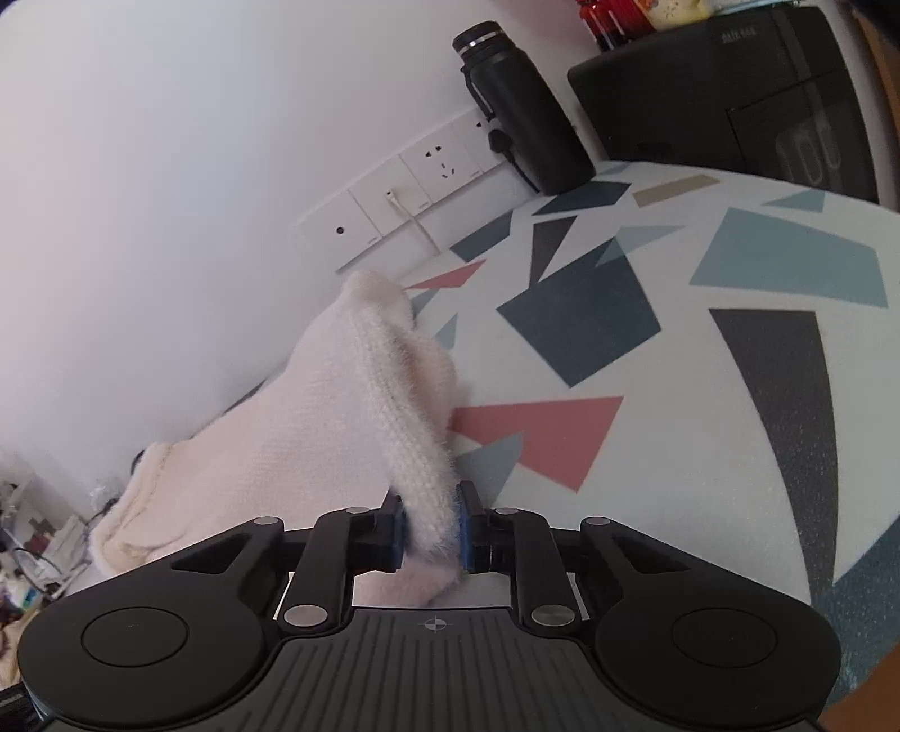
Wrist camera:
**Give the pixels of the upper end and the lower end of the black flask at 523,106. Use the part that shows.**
467,29 and 572,189

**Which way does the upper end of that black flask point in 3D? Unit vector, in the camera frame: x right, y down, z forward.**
x=-0.53, y=-0.74, z=-0.41

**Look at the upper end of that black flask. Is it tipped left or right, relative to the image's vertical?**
left

